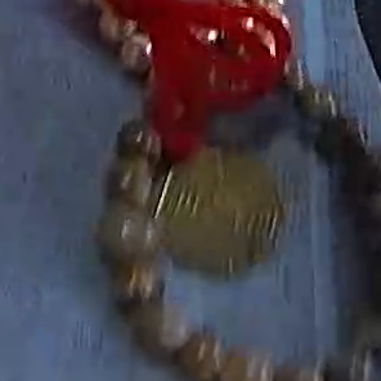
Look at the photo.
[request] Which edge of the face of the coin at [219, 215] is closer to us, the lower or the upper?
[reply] Lower.
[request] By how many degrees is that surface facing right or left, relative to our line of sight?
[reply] 15 deg right.
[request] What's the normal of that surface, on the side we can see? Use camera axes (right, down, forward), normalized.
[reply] [0.22, -0.22, -0.95]
